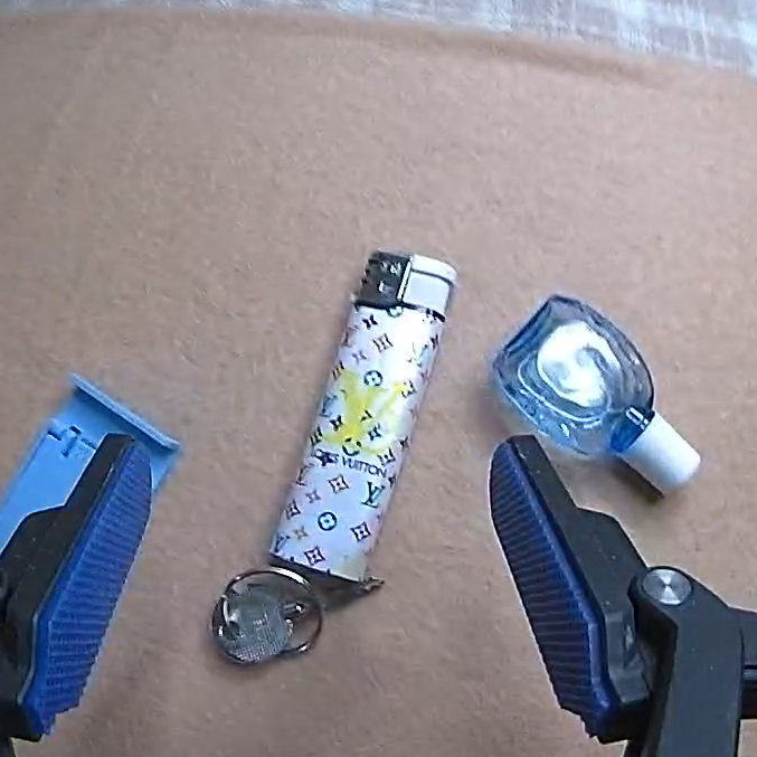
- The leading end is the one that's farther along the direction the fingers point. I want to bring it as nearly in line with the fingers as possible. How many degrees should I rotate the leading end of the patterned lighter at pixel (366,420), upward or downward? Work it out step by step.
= Ends: upper (414,253); lower (313,585)
Axis, lower to upper (right, down, forward): [0.28, -0.93, 0.22]
Fingers: [-0.08, -0.41, 0.91]
Result: turn it downward by 54 deg
